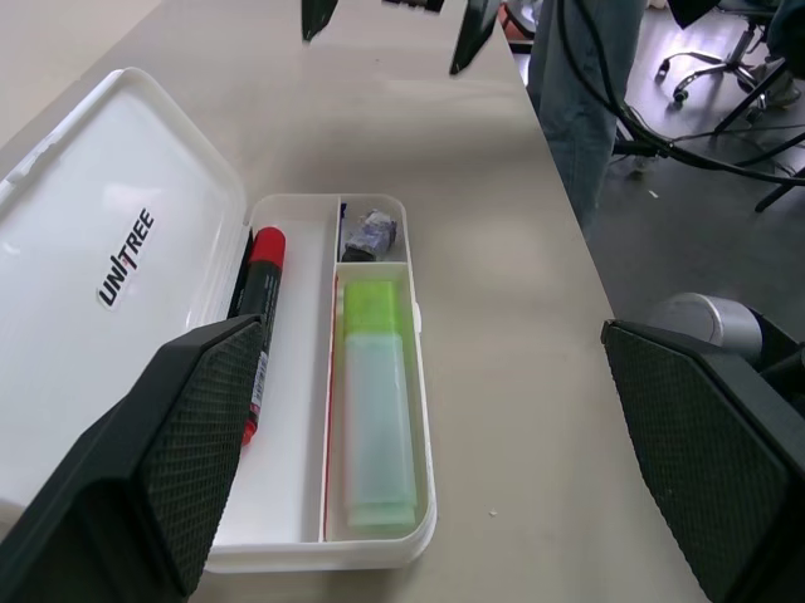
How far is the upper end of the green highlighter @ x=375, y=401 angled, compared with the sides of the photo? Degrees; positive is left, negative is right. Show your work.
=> Ends: upper x=368, y=281; lower x=384, y=533
Result: 4
